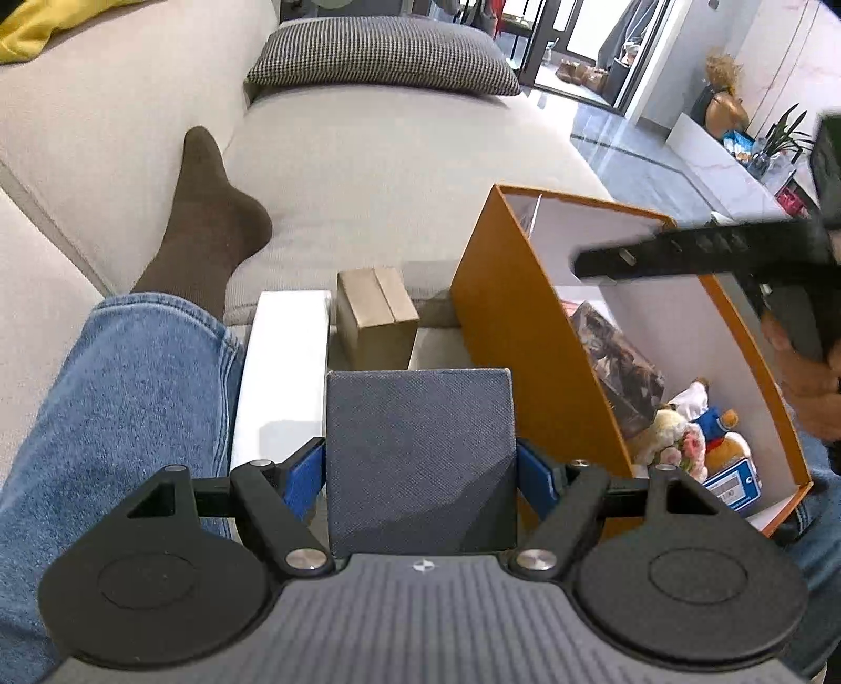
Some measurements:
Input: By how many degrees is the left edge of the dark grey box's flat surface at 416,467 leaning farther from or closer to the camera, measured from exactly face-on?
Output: 1 deg closer to the camera.
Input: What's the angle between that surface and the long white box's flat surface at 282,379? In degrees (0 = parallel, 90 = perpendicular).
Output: 24 deg.
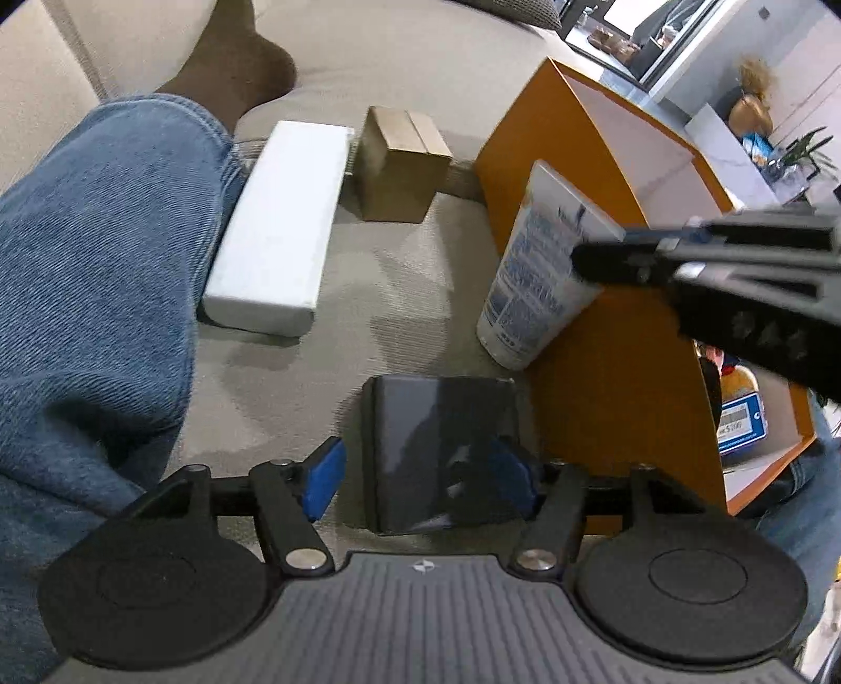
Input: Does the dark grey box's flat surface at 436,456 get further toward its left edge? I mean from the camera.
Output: No.
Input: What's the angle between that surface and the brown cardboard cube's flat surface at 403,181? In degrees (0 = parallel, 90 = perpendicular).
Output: 76 deg.
